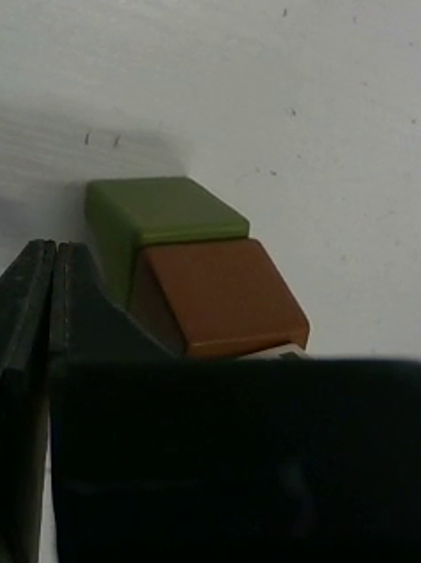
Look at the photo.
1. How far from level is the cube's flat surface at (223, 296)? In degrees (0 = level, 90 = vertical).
69 degrees
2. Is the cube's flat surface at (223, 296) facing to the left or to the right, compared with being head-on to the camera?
right
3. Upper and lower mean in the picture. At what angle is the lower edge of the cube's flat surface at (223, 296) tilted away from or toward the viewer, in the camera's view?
41 degrees toward
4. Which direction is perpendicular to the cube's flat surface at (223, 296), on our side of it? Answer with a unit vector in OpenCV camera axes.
(0.30, -0.64, -0.71)
